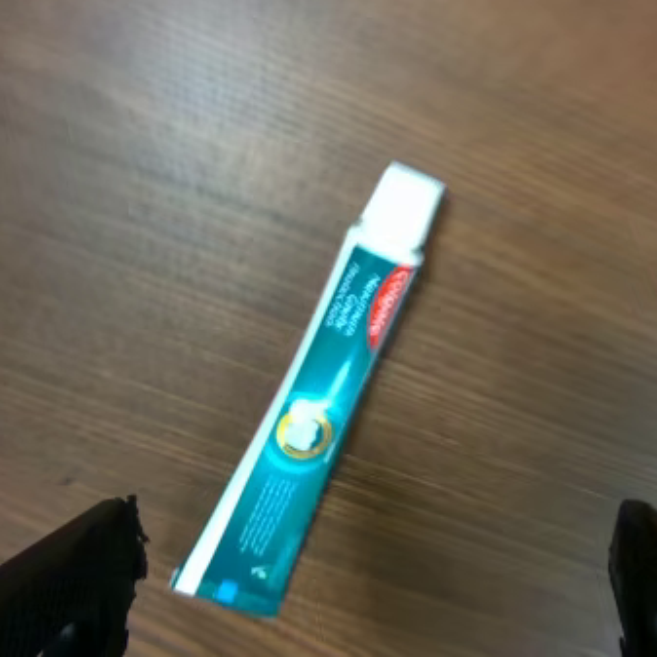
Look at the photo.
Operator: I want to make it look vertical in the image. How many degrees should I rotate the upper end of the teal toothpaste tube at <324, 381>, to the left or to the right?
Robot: Turn it left by 24°
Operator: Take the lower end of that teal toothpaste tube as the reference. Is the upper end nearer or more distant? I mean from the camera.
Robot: Nearer
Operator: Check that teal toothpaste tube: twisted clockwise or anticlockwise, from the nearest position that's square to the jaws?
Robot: Clockwise
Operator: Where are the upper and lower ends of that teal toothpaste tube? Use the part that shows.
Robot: <418, 171> and <221, 611>
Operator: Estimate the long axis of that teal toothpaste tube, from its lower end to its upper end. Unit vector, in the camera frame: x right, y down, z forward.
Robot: (0.38, -0.88, -0.29)
